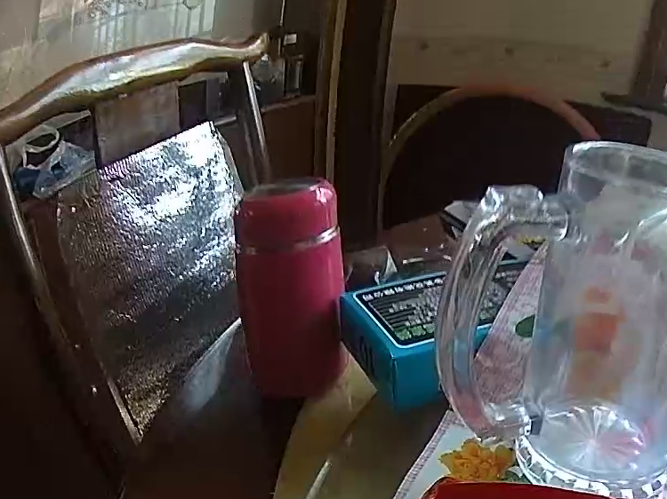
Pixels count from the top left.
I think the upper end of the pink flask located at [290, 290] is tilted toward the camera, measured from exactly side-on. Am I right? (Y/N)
Y
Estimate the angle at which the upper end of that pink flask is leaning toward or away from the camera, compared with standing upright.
8° away.
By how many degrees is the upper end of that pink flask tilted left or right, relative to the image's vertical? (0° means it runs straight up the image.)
3° left.
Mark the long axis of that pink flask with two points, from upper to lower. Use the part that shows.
[289, 180] and [299, 400]
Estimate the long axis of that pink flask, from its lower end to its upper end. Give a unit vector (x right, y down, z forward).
[-0.04, -0.97, -0.24]
